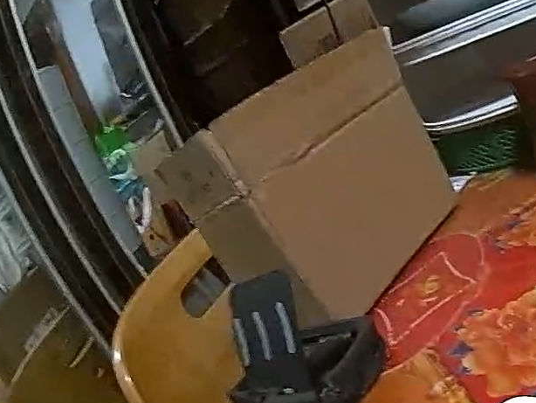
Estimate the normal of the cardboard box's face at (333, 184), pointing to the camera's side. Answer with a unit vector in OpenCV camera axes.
[0.50, -0.17, -0.85]
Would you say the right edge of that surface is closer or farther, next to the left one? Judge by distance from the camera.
Farther
